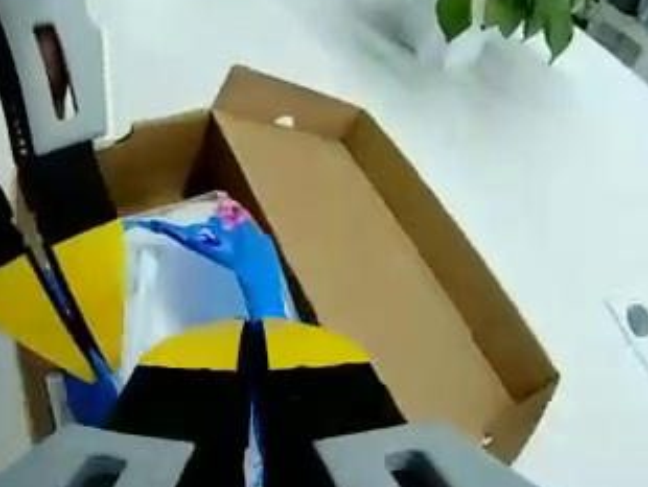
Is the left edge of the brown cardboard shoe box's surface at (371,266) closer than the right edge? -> Yes.
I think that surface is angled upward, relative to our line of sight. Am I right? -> Yes.
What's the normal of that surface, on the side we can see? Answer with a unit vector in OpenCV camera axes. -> [0.60, -0.62, -0.51]
